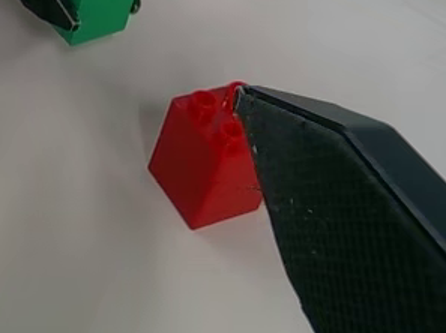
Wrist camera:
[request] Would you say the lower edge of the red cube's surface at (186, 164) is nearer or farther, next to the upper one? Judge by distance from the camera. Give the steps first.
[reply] Normal (right, down, forward): (-0.78, 0.22, -0.59)
Result: farther
